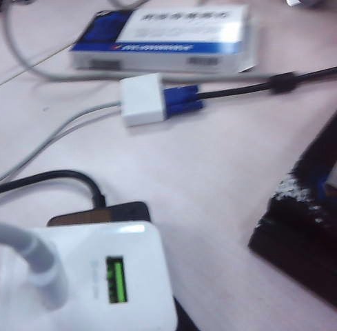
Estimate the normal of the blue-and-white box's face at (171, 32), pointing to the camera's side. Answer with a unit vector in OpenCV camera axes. (-0.07, -0.61, -0.79)
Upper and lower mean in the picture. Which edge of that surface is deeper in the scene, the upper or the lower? the upper edge
